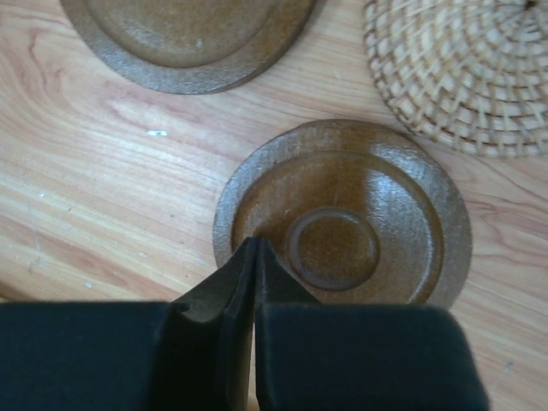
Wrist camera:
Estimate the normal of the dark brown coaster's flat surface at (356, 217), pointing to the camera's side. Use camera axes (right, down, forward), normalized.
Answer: (-0.20, 0.28, -0.94)
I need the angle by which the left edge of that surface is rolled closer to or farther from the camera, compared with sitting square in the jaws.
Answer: farther by 12 deg
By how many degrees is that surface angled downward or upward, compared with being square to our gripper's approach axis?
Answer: up by 33 deg
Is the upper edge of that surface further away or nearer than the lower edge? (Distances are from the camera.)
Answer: nearer
